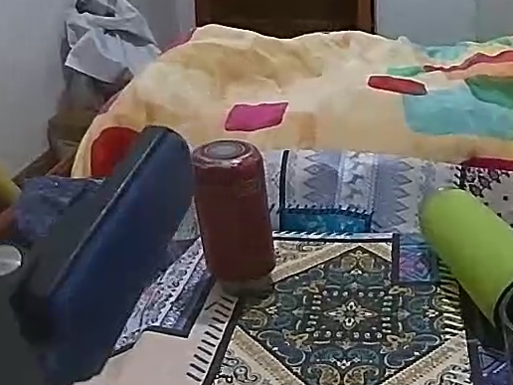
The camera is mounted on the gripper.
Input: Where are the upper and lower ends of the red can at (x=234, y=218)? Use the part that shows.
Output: (x=224, y=140) and (x=247, y=296)
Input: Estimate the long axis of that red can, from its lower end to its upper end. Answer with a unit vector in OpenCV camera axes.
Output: [-0.09, -0.90, -0.42]
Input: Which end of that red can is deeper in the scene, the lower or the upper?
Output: lower
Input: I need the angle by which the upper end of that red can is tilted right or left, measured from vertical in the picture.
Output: left by 9°
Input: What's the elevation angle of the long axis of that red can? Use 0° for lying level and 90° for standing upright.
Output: 89°
